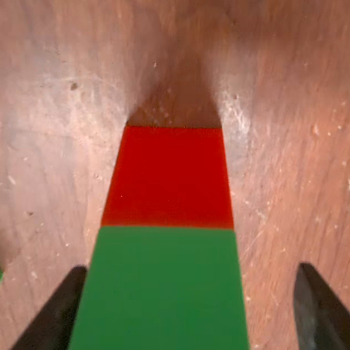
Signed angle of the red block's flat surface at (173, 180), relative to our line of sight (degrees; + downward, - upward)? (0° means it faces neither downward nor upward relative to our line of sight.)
-51
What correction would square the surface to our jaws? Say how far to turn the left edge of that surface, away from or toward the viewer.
Turn it 2° away from the viewer
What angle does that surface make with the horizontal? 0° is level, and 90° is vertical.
88°
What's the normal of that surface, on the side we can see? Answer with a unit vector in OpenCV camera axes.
[0.02, -0.78, -0.62]
